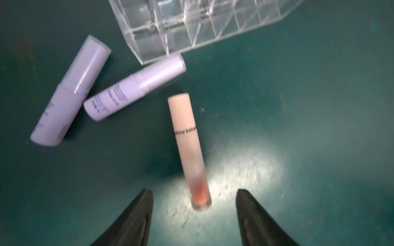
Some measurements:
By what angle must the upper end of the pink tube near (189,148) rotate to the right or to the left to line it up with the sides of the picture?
Turn it to the right by 13°

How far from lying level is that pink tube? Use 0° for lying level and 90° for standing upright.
0°

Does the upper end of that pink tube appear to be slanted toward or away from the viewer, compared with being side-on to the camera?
Toward the viewer

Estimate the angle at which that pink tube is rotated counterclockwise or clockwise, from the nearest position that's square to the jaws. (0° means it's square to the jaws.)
Counterclockwise by 14°

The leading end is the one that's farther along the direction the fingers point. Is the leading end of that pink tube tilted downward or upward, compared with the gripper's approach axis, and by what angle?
Upward by 68°

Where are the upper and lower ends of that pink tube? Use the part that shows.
(176,94) and (203,210)

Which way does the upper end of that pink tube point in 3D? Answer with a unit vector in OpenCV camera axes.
(-0.23, -0.97, -0.10)

